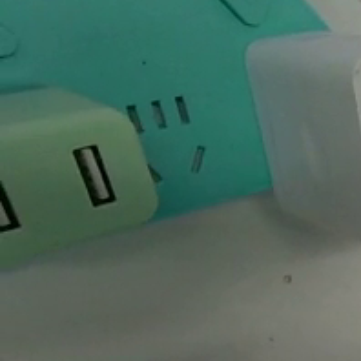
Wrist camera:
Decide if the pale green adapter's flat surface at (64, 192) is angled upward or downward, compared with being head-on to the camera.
Down.

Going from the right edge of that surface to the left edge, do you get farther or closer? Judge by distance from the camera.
Closer.

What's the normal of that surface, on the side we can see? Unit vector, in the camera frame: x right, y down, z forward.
x=0.43, y=0.14, z=-0.89

